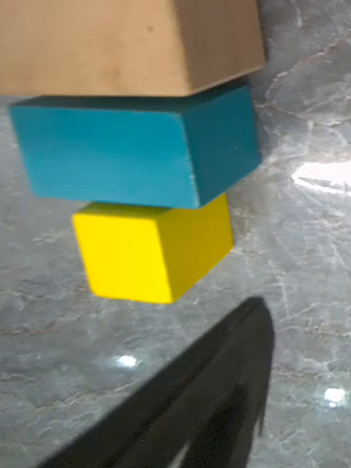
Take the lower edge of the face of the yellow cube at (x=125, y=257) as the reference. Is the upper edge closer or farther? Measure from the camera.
closer
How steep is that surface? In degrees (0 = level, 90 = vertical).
0°
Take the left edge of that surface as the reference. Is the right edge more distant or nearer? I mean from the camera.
nearer
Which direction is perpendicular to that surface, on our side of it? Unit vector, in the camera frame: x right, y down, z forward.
x=-0.63, y=0.47, z=-0.62
